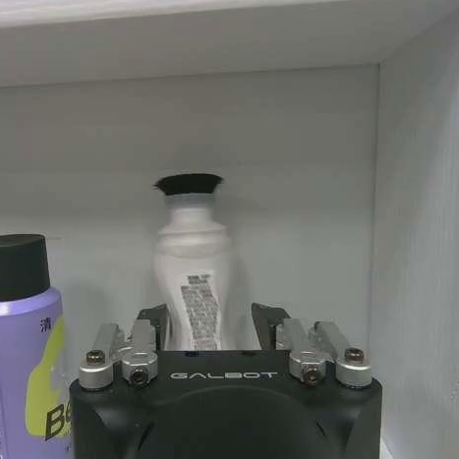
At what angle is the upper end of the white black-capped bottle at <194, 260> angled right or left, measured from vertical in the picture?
4 deg left

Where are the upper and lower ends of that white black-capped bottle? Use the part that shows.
<188, 173> and <200, 350>

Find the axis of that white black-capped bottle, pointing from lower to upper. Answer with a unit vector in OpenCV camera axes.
[-0.08, -0.99, 0.09]

